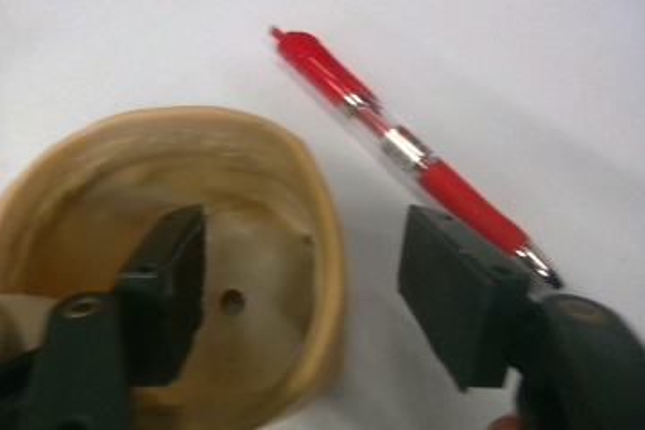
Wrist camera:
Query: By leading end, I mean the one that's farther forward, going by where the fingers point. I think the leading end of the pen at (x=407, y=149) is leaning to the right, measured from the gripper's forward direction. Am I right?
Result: no
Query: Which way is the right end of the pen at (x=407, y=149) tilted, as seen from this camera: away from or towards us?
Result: towards
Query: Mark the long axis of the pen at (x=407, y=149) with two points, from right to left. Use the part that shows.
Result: (x=558, y=288) and (x=274, y=27)
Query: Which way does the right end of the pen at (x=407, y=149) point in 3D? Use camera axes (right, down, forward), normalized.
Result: x=0.62, y=0.72, z=-0.31
